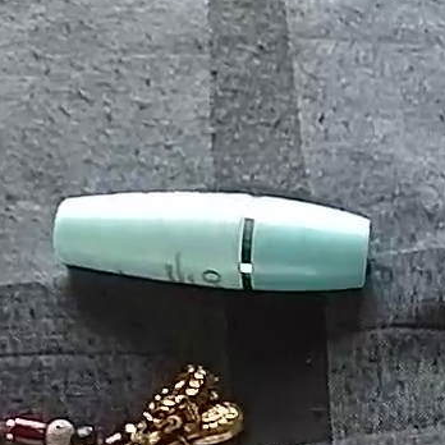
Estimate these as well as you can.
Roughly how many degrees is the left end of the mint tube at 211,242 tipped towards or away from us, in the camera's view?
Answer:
Away by 11 deg
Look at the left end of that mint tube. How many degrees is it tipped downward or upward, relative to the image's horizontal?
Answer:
Up by 5 deg
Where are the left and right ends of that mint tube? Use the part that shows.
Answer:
52,231 and 370,258
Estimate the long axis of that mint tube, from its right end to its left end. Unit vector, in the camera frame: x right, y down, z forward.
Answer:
[-0.98, -0.08, 0.17]
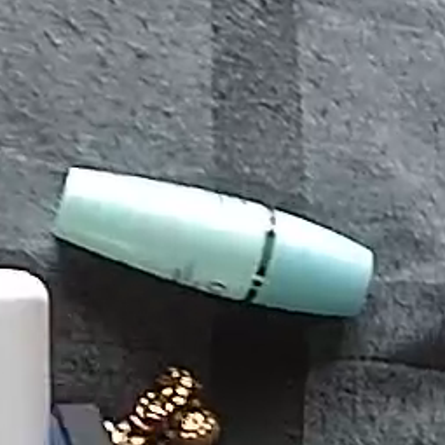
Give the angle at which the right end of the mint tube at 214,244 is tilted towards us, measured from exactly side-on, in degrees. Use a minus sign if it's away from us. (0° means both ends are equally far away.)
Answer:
-8
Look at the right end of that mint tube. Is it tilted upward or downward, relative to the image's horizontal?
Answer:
Down
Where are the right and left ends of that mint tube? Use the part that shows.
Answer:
369,290 and 58,197
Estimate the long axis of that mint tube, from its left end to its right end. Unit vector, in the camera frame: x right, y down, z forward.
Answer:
[0.95, 0.28, 0.13]
